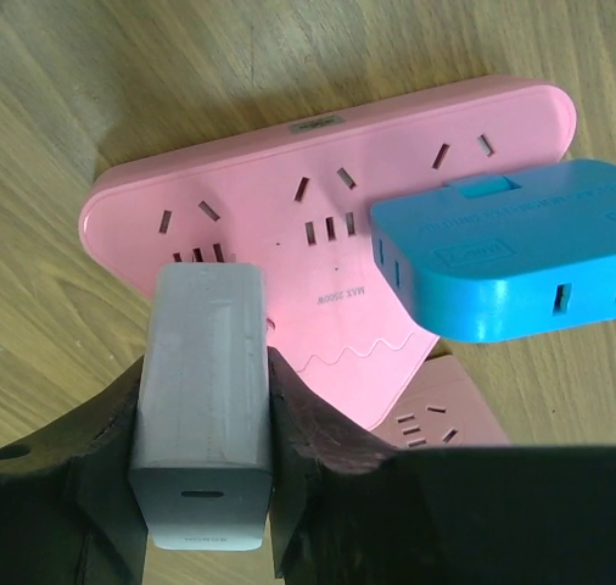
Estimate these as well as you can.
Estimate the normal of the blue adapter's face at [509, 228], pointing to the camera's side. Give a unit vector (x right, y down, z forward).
x=-0.13, y=-0.83, z=-0.55
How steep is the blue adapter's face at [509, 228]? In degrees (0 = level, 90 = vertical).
83°.
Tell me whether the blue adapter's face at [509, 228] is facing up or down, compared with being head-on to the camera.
Up.
